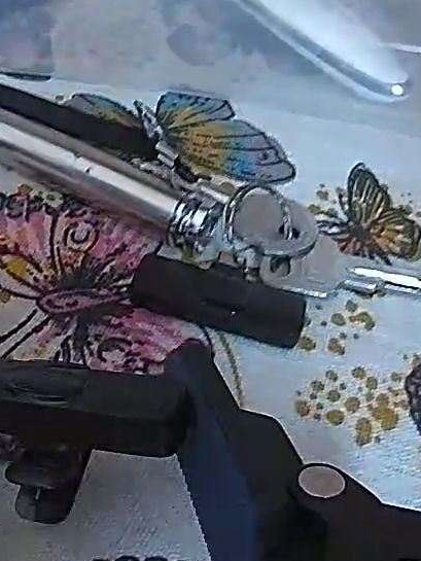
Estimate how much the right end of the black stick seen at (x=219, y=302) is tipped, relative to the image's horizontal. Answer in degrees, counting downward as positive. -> 18
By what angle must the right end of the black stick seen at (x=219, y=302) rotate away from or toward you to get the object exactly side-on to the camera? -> Turn it 6° away from me
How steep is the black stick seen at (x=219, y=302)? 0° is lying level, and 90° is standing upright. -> 0°
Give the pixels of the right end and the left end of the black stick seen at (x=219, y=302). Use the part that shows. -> (x=304, y=329) and (x=133, y=274)
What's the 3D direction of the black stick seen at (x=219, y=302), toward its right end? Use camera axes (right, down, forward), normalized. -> x=0.95, y=0.30, z=-0.13
